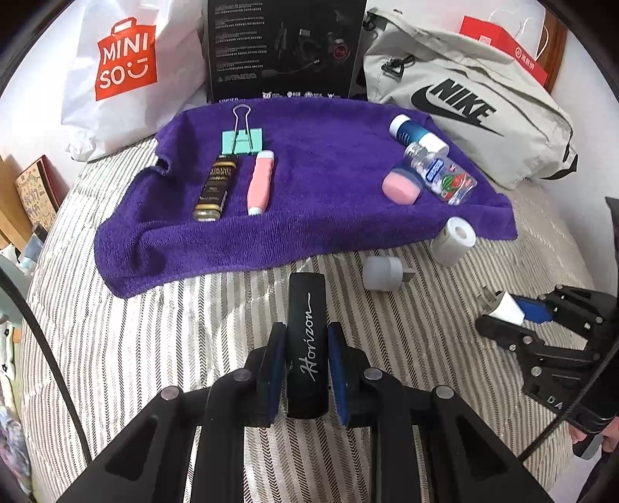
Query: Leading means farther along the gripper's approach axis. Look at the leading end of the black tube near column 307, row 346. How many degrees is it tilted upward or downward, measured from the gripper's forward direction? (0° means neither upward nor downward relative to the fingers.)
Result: 43° up
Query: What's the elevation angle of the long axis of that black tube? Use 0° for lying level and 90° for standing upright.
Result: 1°
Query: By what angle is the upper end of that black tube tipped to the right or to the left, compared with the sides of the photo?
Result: 0°
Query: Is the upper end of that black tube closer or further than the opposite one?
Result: further
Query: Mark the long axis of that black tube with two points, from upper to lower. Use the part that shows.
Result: column 307, row 272 and column 307, row 419
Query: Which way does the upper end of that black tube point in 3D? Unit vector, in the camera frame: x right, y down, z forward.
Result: [-0.01, -0.81, 0.58]
